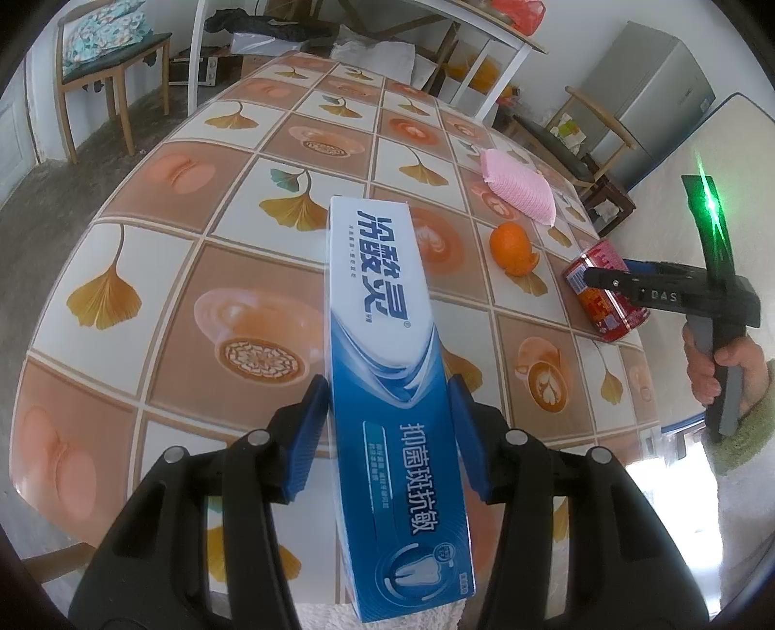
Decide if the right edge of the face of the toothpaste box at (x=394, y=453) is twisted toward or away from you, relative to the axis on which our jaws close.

Away from me.

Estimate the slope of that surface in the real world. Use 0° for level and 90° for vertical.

8°.

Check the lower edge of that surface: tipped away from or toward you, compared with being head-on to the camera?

Toward me.

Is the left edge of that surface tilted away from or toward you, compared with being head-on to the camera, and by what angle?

Toward me by 15°.

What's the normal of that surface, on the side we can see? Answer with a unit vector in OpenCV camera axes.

x=0.23, y=-0.55, z=-0.80

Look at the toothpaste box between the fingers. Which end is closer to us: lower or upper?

The lower end.

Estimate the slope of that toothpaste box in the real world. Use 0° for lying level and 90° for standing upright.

3°.

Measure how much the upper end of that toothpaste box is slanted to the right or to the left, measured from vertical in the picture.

To the left by 6°.

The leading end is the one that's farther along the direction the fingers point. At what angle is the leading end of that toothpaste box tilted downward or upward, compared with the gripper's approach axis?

Upward by 41°.

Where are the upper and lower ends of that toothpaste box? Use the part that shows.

(x=369, y=193) and (x=416, y=618)

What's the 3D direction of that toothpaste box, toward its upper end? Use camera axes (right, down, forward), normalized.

x=-0.10, y=-0.84, z=0.53

